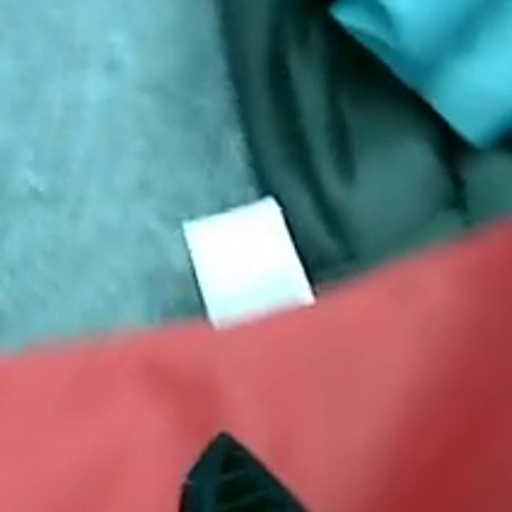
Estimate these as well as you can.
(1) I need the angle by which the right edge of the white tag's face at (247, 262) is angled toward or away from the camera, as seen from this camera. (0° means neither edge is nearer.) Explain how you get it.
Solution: Normal (right, down, forward): x=0.24, y=-0.18, z=-0.95
Result: away by 14°
